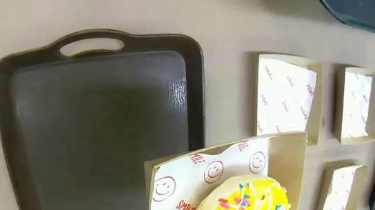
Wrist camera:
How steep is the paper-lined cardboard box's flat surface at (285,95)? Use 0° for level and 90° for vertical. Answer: 2 deg.
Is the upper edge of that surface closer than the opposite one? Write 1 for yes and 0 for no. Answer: 1
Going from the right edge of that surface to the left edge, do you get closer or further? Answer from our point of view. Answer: Closer.
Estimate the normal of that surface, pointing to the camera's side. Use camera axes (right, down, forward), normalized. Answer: (0.24, 0.15, -0.96)
